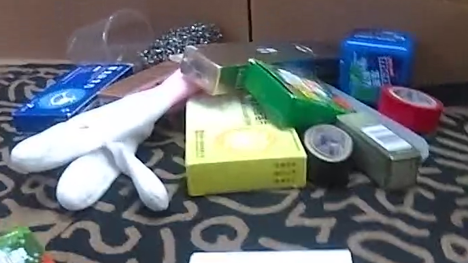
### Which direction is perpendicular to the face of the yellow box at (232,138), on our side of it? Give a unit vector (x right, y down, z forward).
(-0.05, -0.90, -0.43)

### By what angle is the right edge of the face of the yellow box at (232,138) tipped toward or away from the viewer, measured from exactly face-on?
7° toward.

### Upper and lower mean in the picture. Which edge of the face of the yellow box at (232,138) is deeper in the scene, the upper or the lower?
Upper.

